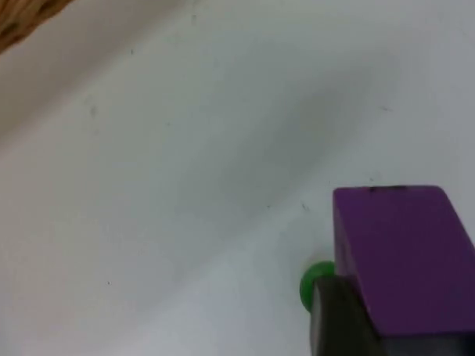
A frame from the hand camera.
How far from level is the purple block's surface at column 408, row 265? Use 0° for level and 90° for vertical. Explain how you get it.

Normal (right, down, forward): [-0.02, -0.75, -0.66]
Up: [0.10, -0.15, -0.98]
Result: 40 degrees

